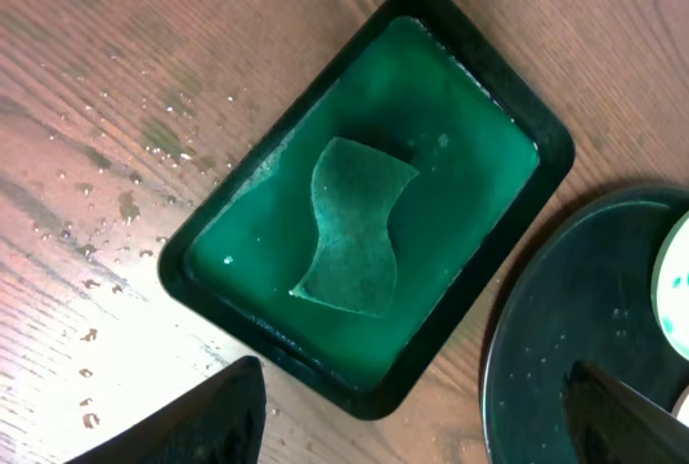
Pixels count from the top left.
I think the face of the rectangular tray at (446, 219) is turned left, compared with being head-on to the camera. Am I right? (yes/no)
no
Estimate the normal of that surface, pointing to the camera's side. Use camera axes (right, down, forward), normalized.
(0.17, 0.06, -0.98)
